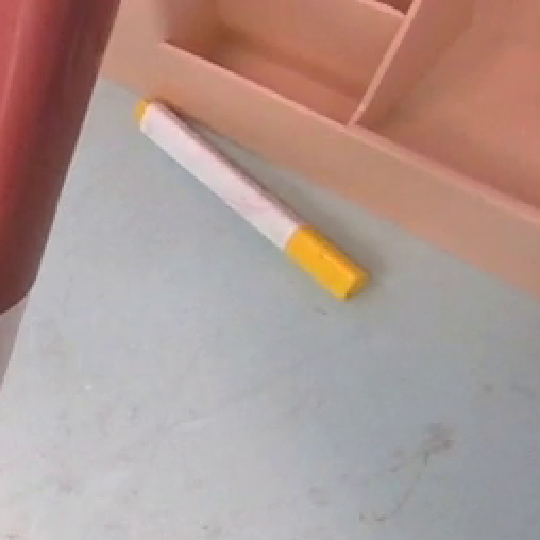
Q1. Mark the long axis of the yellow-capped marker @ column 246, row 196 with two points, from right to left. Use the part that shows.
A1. column 357, row 290 and column 137, row 105

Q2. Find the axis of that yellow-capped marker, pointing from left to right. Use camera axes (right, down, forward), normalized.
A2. (0.66, 0.62, -0.43)

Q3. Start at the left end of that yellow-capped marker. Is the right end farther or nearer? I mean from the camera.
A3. Nearer

